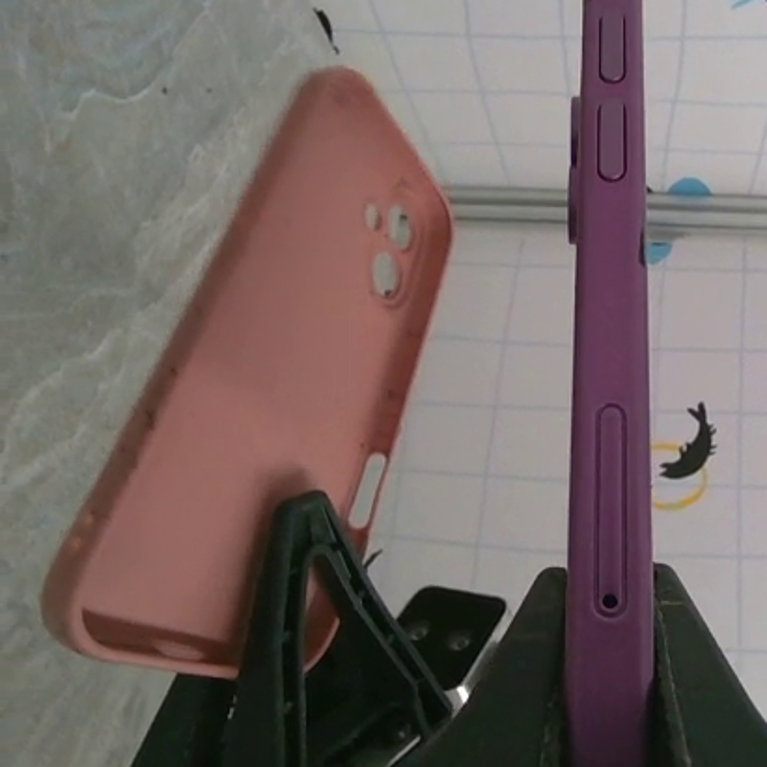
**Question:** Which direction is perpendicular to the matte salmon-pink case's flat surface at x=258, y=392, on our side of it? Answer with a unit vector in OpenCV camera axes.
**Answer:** [0.83, 0.12, -0.54]

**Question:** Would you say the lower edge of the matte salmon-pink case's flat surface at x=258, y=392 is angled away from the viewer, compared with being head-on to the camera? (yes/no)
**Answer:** yes

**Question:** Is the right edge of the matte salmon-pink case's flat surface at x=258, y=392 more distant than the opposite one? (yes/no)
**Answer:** yes

